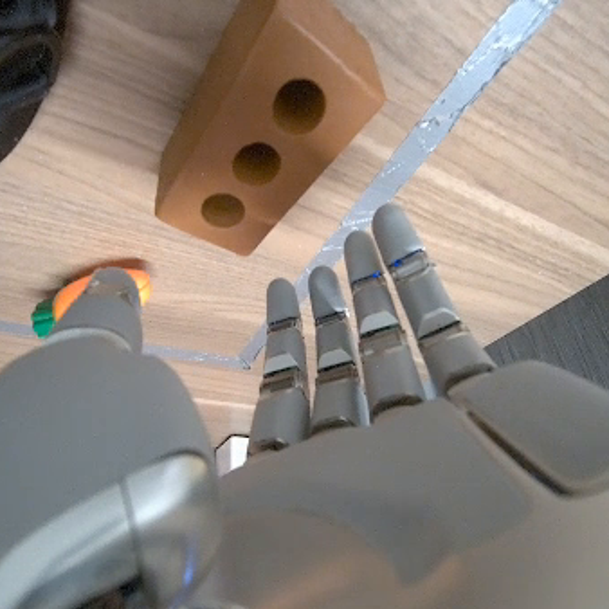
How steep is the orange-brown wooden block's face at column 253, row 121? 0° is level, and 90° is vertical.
2 deg
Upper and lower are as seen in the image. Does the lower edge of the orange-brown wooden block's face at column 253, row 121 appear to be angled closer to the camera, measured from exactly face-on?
nope
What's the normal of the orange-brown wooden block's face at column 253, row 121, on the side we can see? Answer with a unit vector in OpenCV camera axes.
x=0.07, y=0.82, z=-0.57
